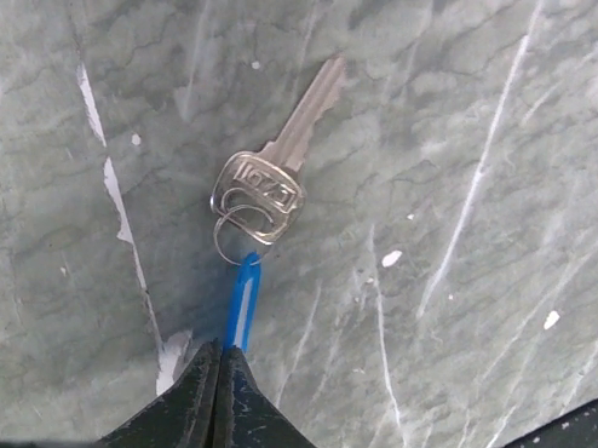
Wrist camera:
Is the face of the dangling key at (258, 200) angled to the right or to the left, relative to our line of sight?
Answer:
Right
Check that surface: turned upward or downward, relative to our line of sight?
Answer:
Down
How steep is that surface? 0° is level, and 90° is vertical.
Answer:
11 degrees
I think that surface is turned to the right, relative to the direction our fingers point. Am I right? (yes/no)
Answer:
Yes
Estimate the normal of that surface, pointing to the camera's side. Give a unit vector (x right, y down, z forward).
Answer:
x=0.30, y=0.31, z=-0.90
